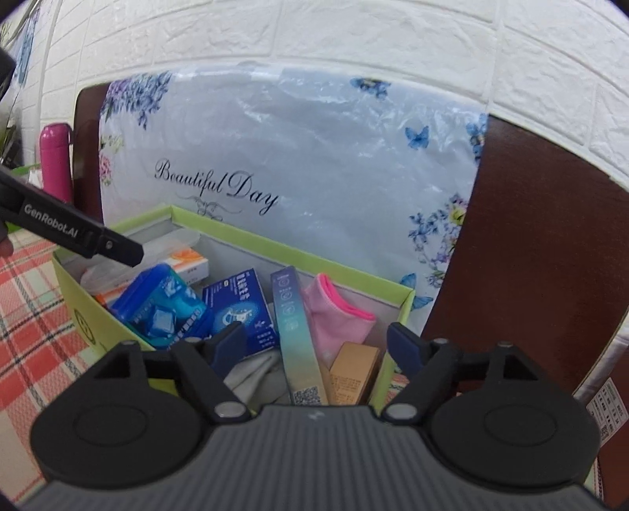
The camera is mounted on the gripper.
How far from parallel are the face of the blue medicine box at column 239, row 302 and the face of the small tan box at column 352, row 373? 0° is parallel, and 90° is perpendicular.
17°

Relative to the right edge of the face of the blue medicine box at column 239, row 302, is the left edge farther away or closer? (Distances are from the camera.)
Farther away

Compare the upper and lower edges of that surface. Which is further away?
Upper

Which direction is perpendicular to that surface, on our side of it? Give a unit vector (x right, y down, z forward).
(-0.27, -0.87, -0.40)

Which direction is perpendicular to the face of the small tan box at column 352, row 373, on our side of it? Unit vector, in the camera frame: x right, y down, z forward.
(0.00, -0.87, -0.49)

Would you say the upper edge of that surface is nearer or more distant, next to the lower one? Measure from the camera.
More distant

